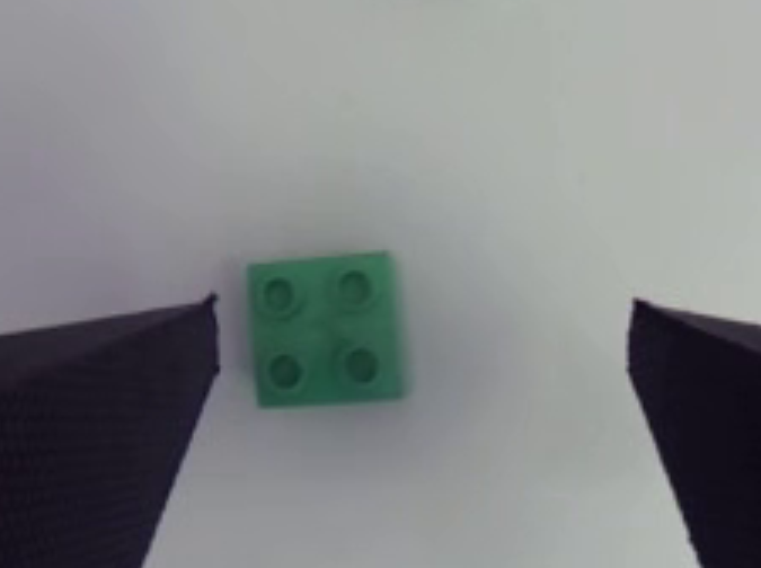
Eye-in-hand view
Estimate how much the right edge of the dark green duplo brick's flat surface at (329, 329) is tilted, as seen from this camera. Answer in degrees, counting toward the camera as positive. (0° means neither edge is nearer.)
13
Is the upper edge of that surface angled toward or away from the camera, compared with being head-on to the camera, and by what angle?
4 degrees away.
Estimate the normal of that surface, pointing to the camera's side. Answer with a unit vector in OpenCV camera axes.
x=-0.16, y=-0.13, z=-0.98
